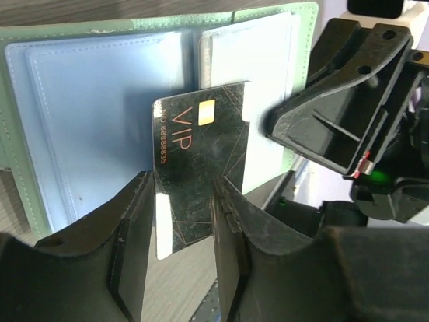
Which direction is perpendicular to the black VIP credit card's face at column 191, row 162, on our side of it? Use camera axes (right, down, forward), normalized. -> [0.60, 0.38, -0.70]
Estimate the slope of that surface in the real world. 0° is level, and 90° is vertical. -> 25 deg
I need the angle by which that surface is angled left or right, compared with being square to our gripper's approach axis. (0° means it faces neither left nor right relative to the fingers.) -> 36 deg right
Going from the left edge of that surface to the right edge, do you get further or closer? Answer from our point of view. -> Further
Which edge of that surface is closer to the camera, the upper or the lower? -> Upper
